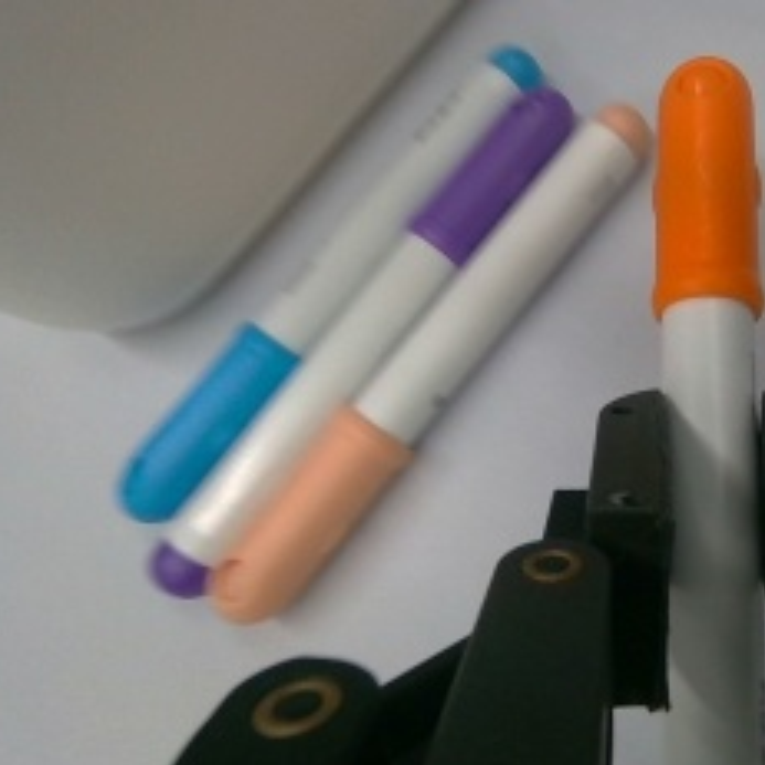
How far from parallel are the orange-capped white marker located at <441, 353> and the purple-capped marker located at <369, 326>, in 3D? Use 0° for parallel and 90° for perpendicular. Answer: 0 deg
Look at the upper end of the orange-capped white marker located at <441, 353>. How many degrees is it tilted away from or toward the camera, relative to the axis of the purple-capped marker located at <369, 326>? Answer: 0 deg
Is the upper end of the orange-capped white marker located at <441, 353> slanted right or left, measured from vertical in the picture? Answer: right
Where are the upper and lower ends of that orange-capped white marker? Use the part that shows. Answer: <635, 112> and <229, 619>
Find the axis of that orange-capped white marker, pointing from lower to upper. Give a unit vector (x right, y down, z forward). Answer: x=0.61, y=-0.79, z=-0.01
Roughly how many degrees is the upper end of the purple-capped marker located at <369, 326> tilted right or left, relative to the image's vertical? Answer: 40 deg right
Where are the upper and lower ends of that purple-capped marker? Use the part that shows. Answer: <561, 97> and <155, 584>
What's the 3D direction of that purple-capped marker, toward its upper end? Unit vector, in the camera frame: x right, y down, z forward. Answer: x=0.61, y=-0.79, z=-0.02
